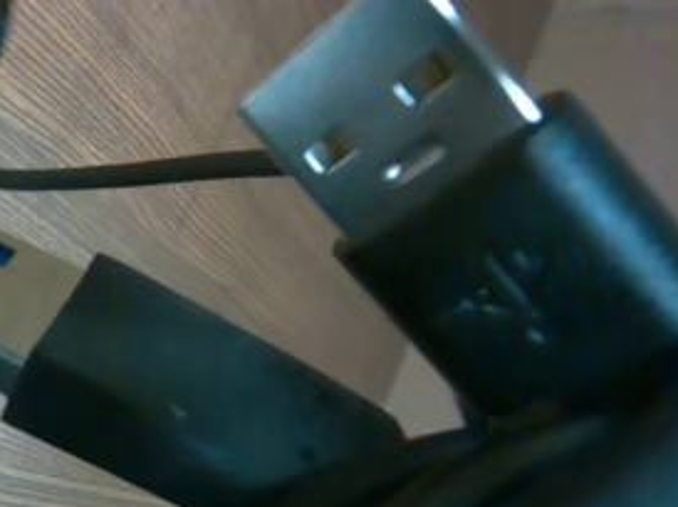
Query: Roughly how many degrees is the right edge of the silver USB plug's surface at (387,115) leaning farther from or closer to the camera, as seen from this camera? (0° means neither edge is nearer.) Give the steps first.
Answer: Normal (right, down, forward): (0.10, 0.14, -0.99)
Result: Farther from the camera by 8°
